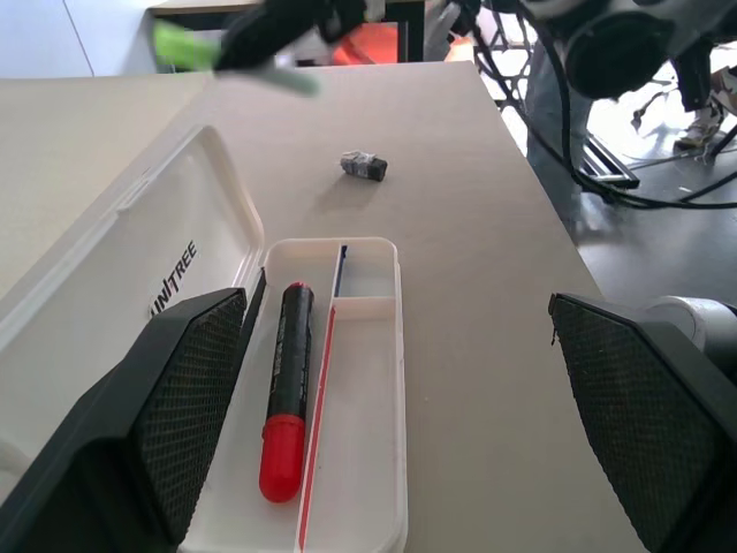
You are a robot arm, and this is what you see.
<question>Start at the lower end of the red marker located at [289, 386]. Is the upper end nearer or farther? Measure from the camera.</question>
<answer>Farther.</answer>
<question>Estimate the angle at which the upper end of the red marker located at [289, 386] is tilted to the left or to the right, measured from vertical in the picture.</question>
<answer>To the right by 6 deg.</answer>
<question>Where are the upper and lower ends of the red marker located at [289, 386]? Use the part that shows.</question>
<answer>[300, 282] and [278, 501]</answer>
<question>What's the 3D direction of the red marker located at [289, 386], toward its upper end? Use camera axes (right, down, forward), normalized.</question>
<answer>[-0.05, -0.64, 0.76]</answer>
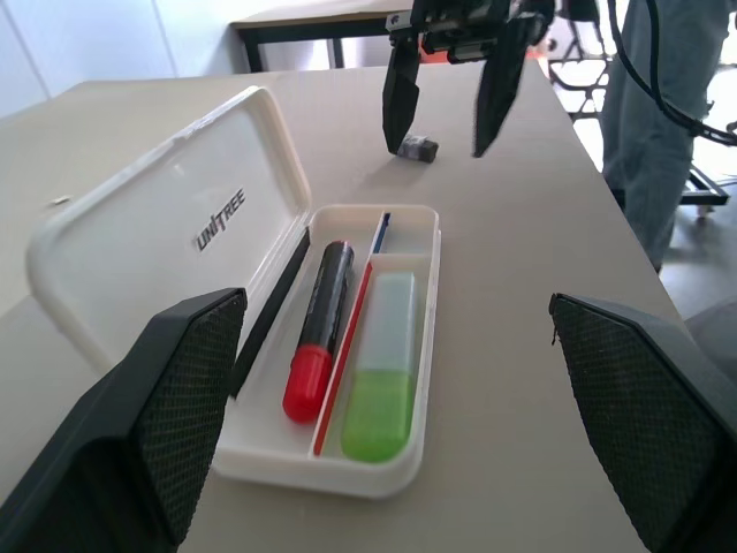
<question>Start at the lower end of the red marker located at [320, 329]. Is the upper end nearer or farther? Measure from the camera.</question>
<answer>Farther.</answer>
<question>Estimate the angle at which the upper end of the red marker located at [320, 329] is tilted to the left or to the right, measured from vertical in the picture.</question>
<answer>To the right by 14 deg.</answer>
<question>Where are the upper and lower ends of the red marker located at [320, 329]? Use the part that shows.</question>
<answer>[342, 241] and [298, 422]</answer>
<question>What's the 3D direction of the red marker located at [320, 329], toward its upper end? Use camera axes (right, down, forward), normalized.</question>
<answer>[0.09, -0.62, 0.78]</answer>
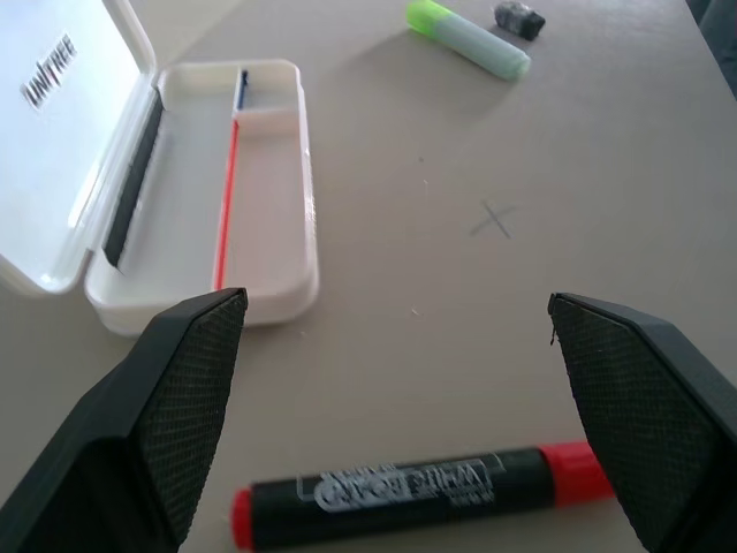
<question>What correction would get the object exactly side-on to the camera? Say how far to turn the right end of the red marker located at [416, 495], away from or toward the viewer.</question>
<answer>Turn it toward the viewer by 8 deg.</answer>
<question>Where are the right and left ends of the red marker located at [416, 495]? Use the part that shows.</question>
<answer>[605, 468] and [231, 519]</answer>
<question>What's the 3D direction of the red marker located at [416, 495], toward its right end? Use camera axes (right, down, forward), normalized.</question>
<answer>[0.99, -0.10, 0.08]</answer>
